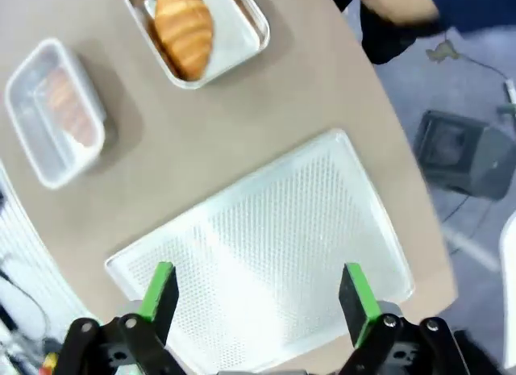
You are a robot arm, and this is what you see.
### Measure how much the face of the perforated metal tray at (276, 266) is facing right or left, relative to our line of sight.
Right by 3°.

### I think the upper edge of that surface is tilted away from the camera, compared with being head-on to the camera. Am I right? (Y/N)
N

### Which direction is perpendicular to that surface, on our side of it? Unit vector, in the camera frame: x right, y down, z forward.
[0.00, 0.21, -0.98]

